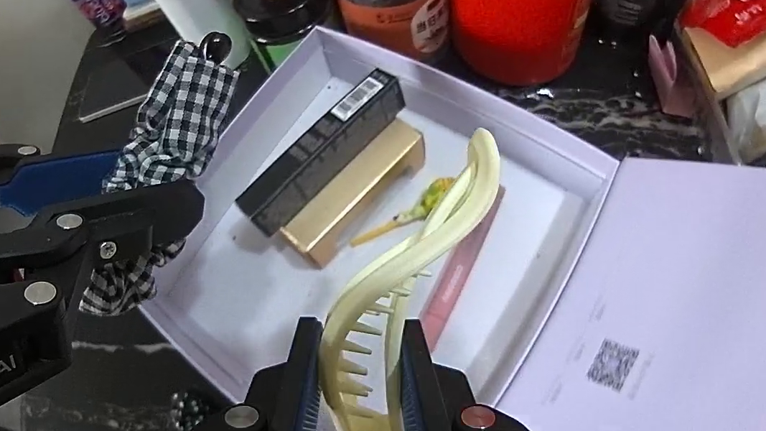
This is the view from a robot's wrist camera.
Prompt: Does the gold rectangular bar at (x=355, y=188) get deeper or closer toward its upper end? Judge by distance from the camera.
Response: deeper

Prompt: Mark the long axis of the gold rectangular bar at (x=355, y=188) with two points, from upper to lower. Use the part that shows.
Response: (x=415, y=127) and (x=295, y=249)

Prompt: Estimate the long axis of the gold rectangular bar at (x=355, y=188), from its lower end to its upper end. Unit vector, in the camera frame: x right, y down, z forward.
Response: [0.68, -0.71, 0.20]

